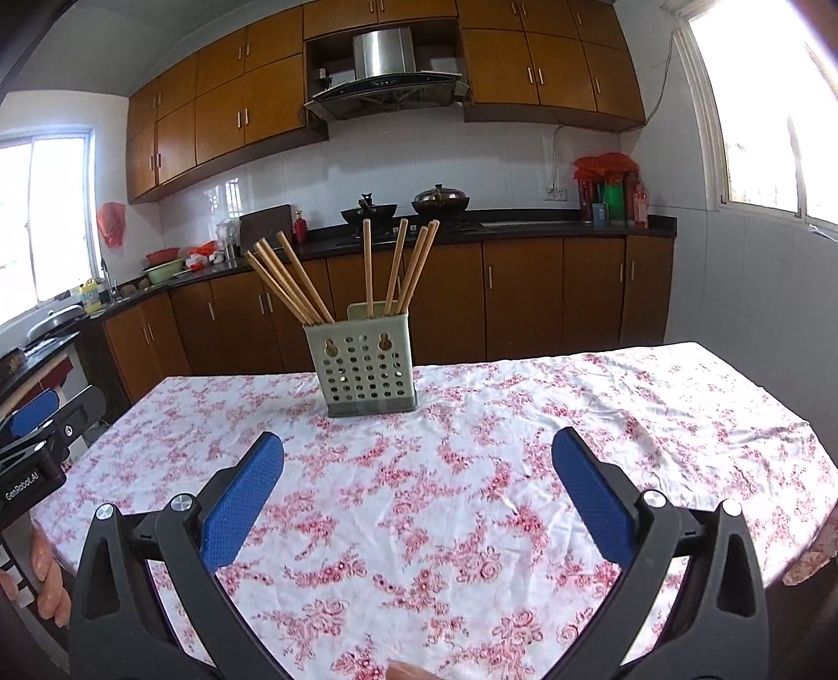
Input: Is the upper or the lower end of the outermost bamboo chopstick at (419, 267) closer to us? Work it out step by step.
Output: Ends: lower (402, 314); upper (436, 220)
Axis, upper to lower (right, down, forward): [-0.30, 0.70, 0.65]
Result: upper
